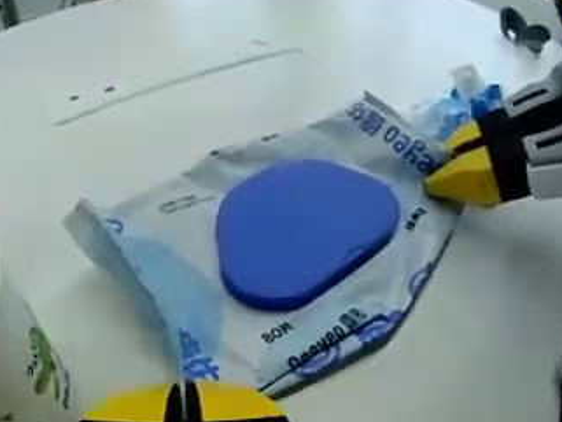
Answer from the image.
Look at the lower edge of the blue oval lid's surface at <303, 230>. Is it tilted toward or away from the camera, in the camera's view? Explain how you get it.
Normal (right, down, forward): (0.15, -0.66, -0.73)
Result: Toward
